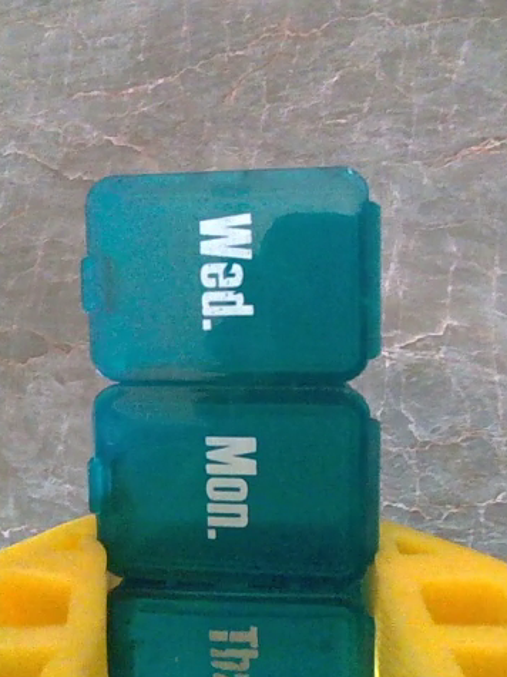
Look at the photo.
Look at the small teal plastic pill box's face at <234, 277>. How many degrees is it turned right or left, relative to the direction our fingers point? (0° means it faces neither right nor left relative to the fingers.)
8 deg left.
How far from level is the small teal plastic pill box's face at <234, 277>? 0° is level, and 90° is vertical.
20 deg.
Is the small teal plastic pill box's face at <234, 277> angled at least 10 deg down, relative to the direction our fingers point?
No.
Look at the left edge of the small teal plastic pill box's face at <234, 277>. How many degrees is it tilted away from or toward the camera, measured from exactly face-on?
9 deg away.
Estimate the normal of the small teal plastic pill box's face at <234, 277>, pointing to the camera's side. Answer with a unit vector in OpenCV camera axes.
x=-0.12, y=0.07, z=-0.99
